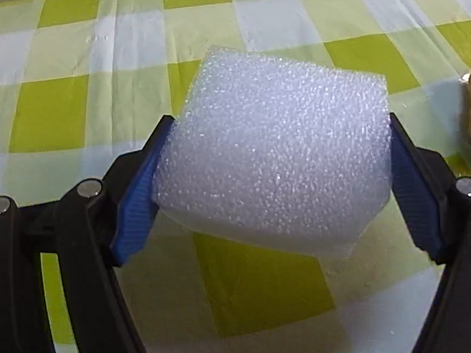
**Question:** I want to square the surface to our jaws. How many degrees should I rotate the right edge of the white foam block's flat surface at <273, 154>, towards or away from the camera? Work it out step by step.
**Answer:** Normal (right, down, forward): [-0.07, -0.31, -0.95]
Line between the fingertips: [0.99, 0.03, -0.11]
Result: Turn it 2° towards the camera.

